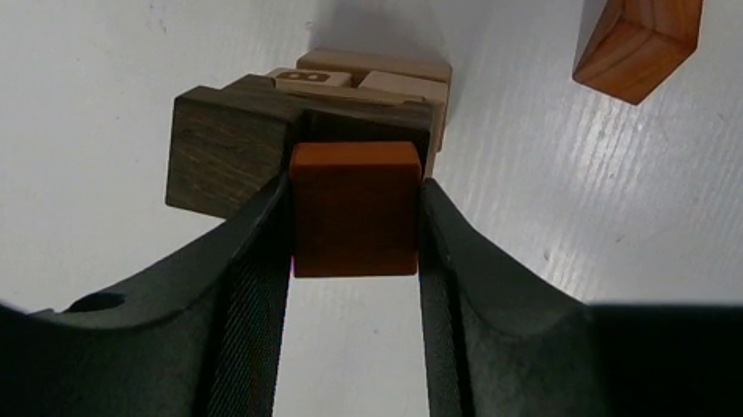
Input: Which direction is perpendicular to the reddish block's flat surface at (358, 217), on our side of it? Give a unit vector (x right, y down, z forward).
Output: (0.02, 0.40, -0.92)
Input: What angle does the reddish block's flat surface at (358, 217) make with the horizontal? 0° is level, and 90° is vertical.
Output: 10°
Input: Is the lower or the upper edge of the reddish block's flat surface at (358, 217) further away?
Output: lower
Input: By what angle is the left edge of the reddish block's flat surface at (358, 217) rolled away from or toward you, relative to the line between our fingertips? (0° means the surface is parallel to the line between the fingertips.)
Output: toward by 2°
